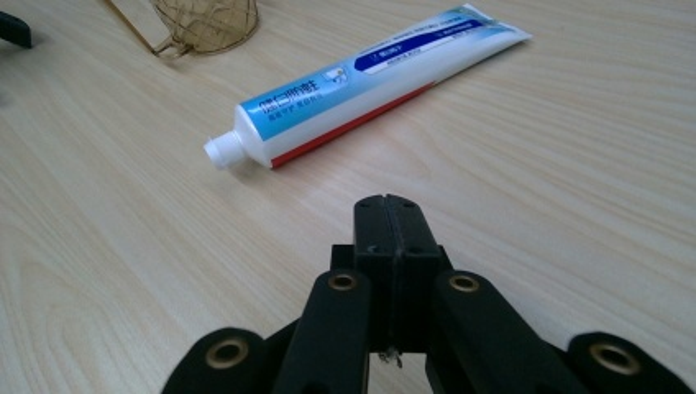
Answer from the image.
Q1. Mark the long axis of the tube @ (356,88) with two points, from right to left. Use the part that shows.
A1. (521,8) and (211,160)

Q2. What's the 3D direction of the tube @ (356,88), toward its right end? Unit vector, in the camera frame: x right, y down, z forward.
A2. (0.83, -0.49, 0.27)

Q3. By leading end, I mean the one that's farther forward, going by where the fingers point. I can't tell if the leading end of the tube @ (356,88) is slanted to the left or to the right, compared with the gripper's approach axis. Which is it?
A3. To the right

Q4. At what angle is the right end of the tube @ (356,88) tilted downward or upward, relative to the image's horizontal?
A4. 26 degrees upward

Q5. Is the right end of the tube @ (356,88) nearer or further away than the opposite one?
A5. Further away

